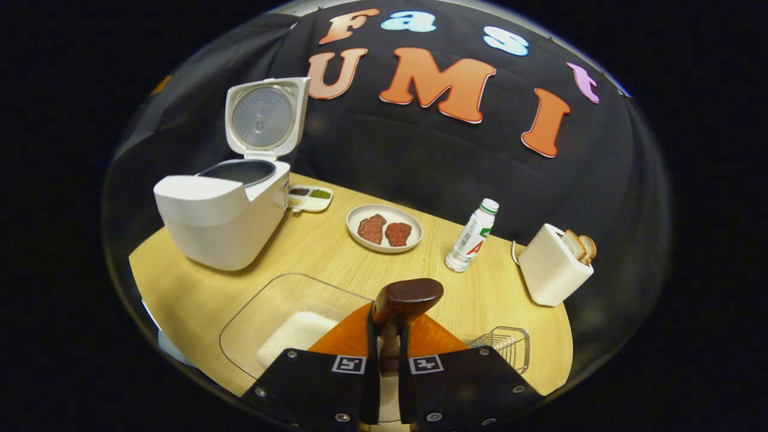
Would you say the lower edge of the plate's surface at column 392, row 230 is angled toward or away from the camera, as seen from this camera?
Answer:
toward
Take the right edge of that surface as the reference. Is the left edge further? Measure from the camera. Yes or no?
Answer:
no
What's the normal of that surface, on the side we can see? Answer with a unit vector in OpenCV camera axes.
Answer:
[0.20, -0.84, -0.51]
